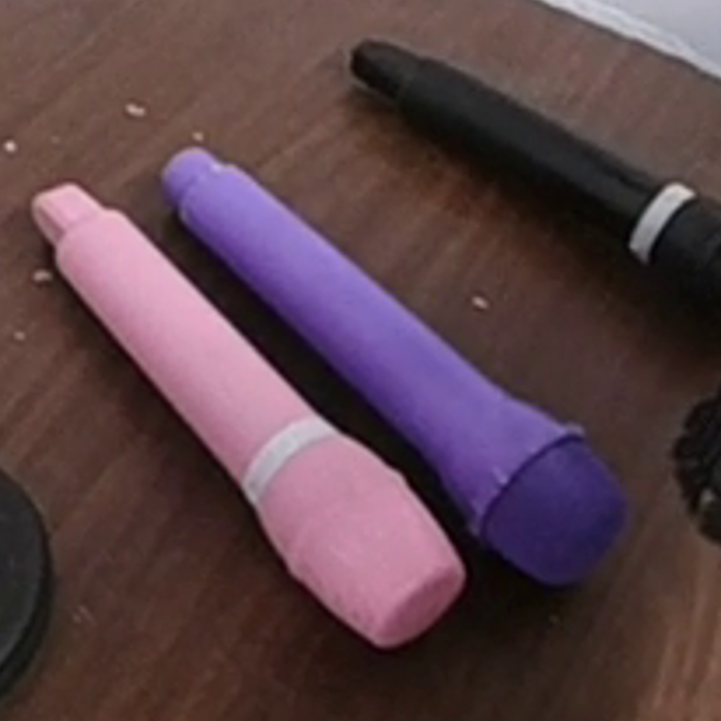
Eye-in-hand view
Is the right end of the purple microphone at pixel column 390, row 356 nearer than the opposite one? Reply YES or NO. YES
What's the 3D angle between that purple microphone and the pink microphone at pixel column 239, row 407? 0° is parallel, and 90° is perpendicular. 1 deg
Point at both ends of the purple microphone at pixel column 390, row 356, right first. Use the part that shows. column 603, row 558 and column 172, row 159
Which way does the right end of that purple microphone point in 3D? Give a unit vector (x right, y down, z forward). x=0.61, y=0.58, z=-0.54
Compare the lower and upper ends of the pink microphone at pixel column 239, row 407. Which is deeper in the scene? the upper end
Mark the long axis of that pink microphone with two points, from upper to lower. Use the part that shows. column 43, row 191 and column 435, row 621
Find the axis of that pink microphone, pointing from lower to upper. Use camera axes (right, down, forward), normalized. x=-0.59, y=-0.59, z=0.55
